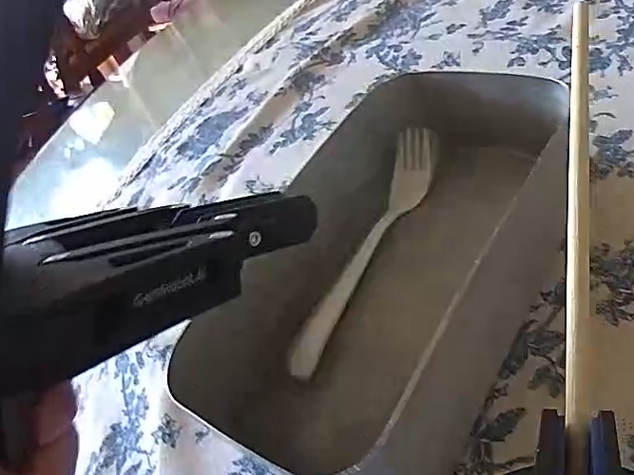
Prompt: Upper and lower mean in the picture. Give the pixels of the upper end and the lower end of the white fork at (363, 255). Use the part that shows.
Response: (441, 137) and (292, 376)

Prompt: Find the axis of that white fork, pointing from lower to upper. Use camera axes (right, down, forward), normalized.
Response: (0.53, -0.75, 0.40)

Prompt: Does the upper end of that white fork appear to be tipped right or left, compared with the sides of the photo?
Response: right

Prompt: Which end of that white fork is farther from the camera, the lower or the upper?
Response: the upper end

